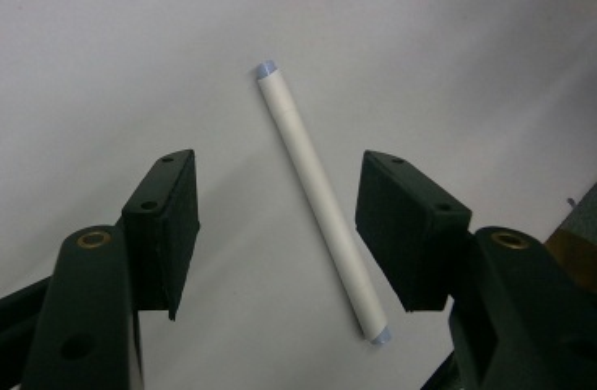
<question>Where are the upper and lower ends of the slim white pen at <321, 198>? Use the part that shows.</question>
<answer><263, 62> and <383, 343></answer>
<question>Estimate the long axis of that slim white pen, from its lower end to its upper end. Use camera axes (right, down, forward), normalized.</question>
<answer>[-0.39, -0.92, 0.04]</answer>
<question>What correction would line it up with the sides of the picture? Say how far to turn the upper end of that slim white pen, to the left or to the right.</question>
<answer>turn it 23° right</answer>
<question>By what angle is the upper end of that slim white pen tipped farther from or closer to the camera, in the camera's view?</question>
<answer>1° farther</answer>
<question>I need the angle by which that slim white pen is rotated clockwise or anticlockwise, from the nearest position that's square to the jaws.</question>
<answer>24° anticlockwise</answer>
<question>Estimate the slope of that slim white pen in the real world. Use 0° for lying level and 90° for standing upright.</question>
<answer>0°</answer>
